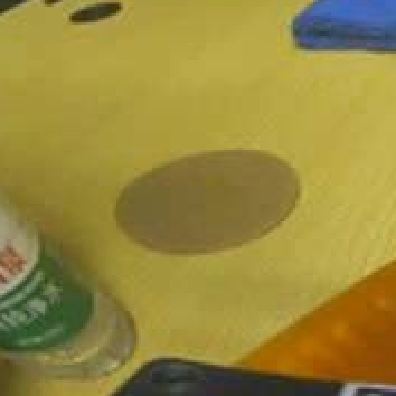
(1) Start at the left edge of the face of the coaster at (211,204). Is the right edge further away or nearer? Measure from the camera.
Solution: nearer
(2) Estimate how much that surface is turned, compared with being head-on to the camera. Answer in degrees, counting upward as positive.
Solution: 51
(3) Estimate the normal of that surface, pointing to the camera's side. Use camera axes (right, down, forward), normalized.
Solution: (-0.34, -0.74, -0.58)
